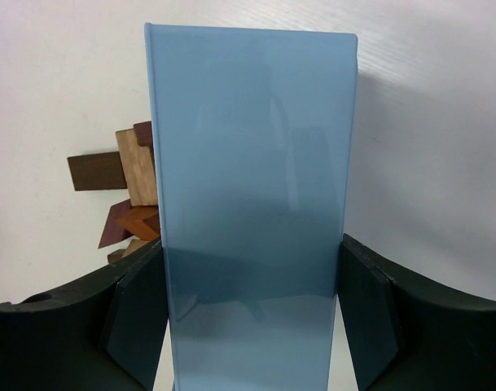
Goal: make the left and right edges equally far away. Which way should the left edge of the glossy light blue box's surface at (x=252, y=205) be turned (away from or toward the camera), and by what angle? turn it 4° away from the camera
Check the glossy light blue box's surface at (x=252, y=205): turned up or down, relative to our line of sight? down
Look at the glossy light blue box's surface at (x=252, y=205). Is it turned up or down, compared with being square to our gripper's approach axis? up
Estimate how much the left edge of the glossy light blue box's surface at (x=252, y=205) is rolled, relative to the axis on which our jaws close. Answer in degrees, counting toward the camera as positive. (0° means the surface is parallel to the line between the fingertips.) 5
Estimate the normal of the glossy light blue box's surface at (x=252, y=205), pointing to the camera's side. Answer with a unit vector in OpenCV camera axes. (0.05, 0.28, -0.96)
